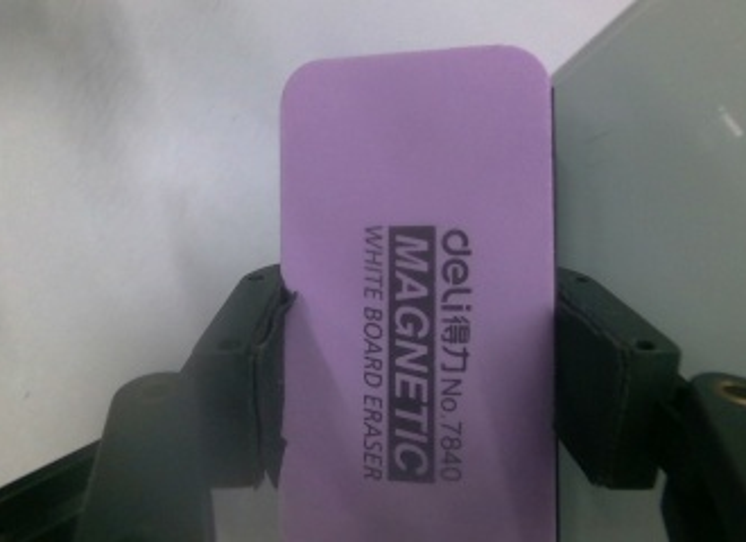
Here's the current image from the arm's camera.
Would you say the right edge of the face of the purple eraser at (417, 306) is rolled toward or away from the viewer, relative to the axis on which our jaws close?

Toward.

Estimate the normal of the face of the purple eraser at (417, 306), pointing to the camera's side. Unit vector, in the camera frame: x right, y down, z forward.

x=-0.15, y=-0.03, z=-0.99

